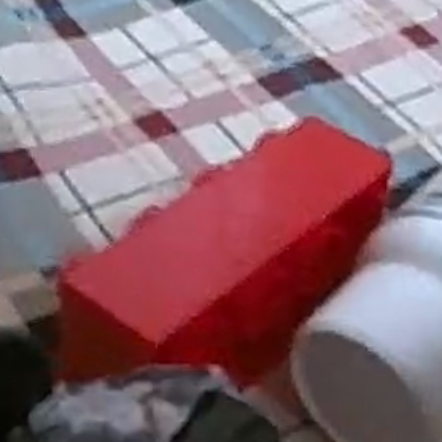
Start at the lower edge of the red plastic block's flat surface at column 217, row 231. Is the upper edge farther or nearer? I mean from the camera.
Farther.
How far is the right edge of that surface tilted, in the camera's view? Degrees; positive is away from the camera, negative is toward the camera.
8
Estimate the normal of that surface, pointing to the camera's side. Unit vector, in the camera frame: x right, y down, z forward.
[0.10, -0.74, -0.66]
